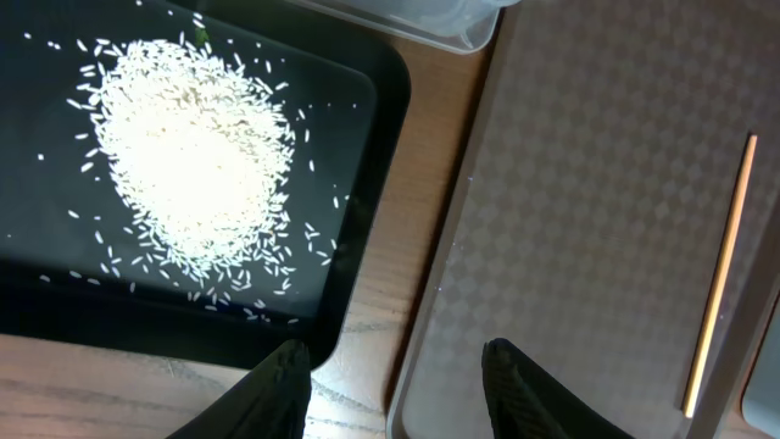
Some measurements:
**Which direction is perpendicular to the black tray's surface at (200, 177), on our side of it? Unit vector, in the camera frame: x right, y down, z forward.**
(0.22, 0.17, -0.96)

